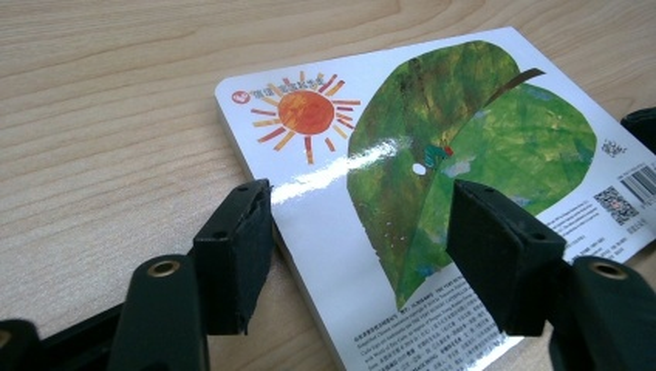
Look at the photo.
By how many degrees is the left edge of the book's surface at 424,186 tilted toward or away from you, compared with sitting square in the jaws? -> 10 deg toward
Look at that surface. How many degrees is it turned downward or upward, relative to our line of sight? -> 33 deg up
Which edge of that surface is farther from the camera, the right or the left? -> right
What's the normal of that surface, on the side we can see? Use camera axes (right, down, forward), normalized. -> (0.17, -0.50, -0.85)
